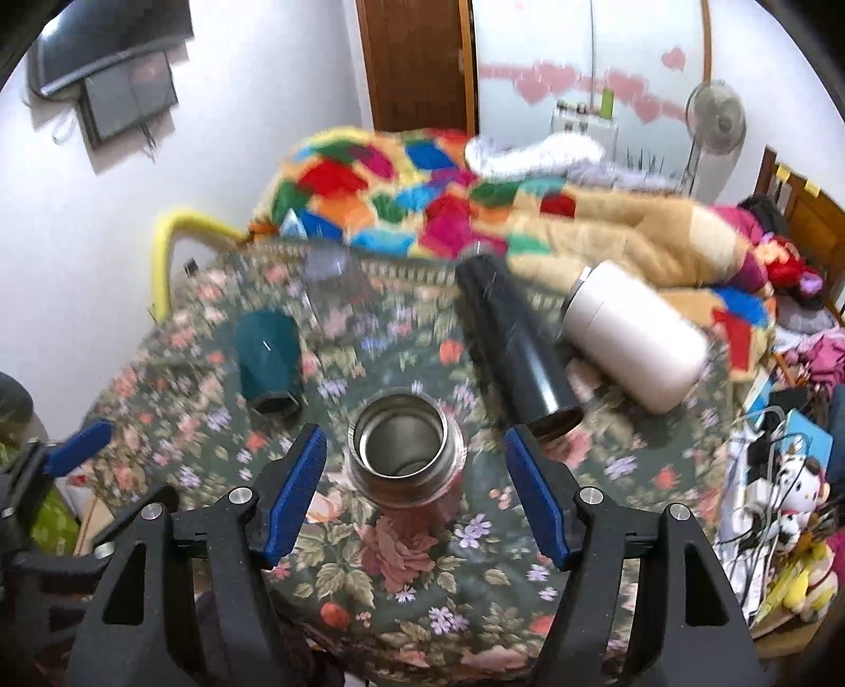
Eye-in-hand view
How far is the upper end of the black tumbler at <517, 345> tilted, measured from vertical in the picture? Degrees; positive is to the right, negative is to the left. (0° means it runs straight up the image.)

-24

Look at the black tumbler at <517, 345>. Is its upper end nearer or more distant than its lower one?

More distant

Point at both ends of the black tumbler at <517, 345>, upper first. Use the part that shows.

<473, 254> and <554, 438>

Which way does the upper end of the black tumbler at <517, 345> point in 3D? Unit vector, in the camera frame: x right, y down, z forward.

(-0.17, -0.75, 0.64)

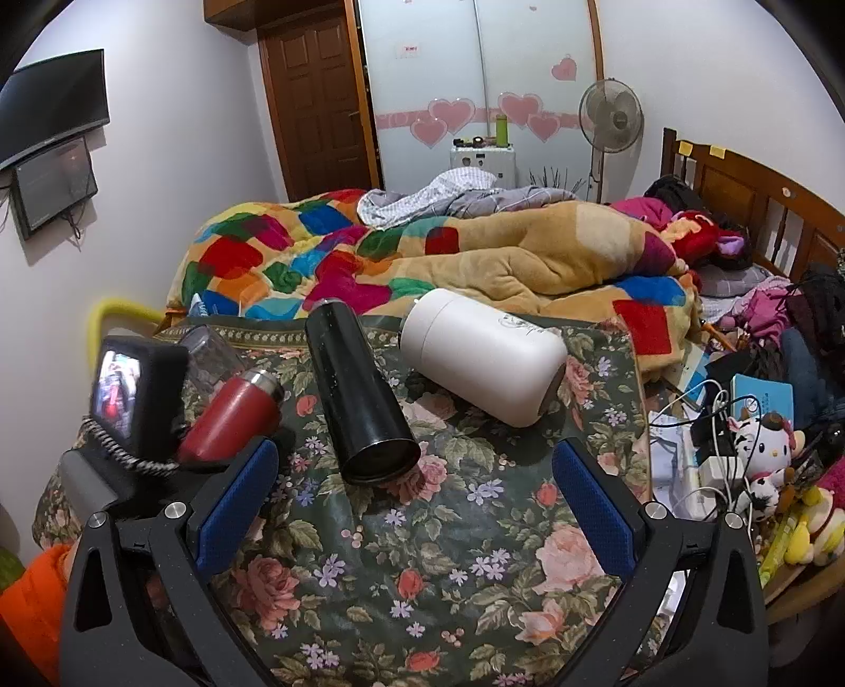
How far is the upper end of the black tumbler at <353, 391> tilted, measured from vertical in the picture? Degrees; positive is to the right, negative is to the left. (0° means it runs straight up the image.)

-18

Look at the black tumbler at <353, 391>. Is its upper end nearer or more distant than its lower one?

More distant

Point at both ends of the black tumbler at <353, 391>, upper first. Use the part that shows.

<326, 298> and <385, 482>

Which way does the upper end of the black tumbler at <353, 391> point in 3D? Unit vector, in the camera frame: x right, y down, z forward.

(-0.37, -0.63, 0.68)

